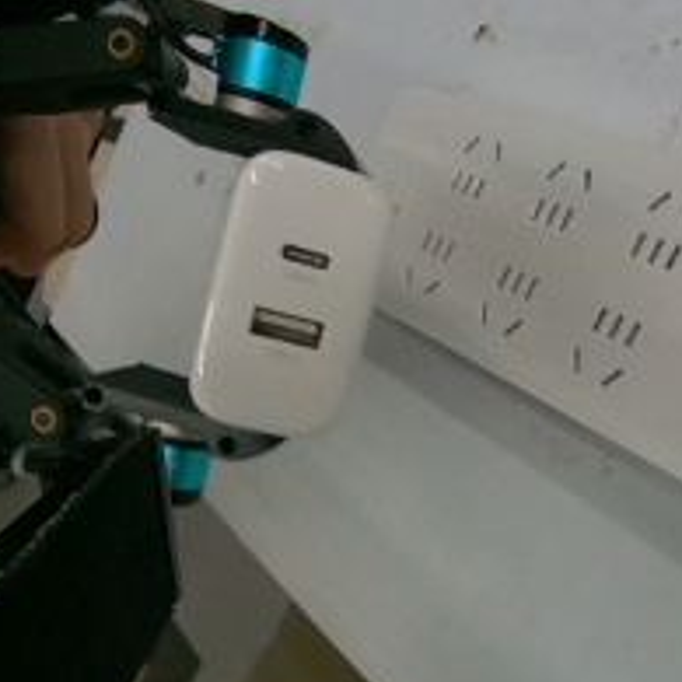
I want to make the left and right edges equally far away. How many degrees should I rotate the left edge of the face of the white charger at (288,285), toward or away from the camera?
turn it 2 degrees away from the camera
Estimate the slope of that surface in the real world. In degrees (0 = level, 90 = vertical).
57 degrees
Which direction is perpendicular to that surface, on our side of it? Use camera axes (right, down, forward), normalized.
(0.10, 0.10, -0.99)
